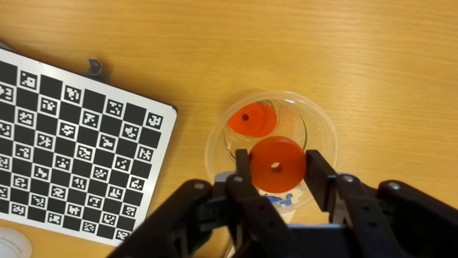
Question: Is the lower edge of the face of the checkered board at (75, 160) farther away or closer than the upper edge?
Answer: farther away

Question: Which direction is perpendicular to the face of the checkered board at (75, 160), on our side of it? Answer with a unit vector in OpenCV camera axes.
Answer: x=0.02, y=0.39, z=-0.92

